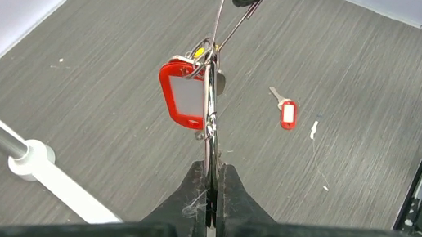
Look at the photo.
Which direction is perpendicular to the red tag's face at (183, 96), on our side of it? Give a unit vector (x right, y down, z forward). [-0.27, 0.76, -0.59]
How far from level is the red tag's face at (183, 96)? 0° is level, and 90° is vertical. 81 degrees
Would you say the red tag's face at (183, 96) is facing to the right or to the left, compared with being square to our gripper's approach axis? to the left
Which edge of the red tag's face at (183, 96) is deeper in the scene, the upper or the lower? the lower edge
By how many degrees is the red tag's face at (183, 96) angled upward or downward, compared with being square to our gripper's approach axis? 5 degrees downward
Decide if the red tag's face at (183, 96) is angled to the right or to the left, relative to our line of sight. to the left
